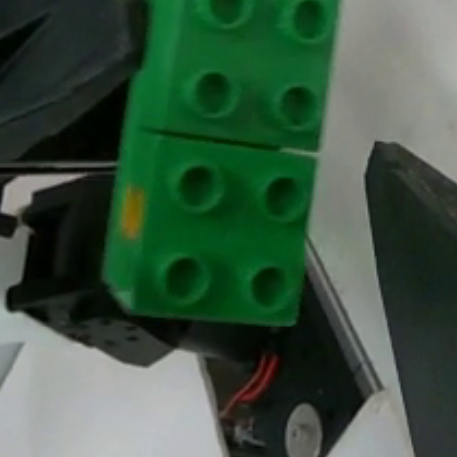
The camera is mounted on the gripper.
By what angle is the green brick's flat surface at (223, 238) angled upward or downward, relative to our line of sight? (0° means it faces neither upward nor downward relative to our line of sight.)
Down by 15 degrees.
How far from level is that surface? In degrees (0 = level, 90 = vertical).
80 degrees.
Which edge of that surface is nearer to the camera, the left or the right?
Left.
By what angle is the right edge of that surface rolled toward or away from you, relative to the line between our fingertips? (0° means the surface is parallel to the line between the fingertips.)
Away by 12 degrees.
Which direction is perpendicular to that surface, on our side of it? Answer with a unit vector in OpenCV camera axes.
(0.23, 0.23, -0.94)
